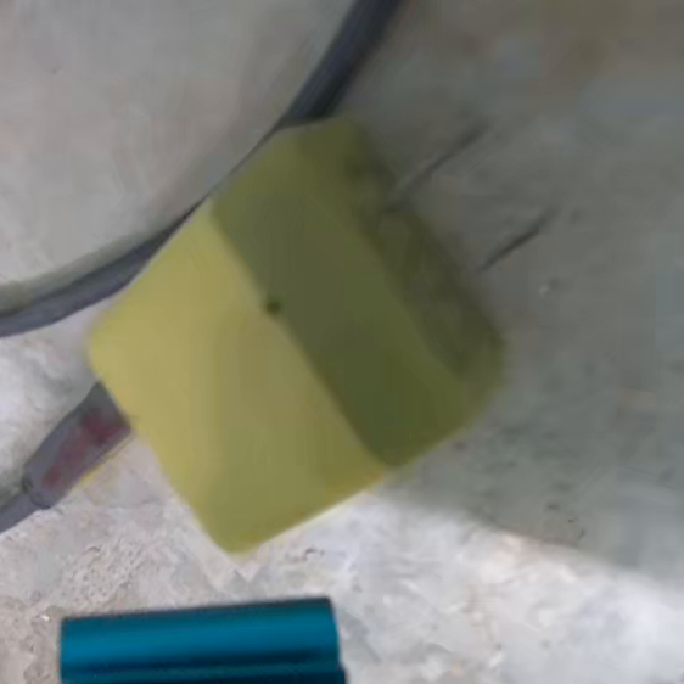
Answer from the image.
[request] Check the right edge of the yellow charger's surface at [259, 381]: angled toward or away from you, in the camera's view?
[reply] Toward me
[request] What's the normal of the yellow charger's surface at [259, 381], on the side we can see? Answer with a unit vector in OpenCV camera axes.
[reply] (-0.38, 0.30, -0.87)
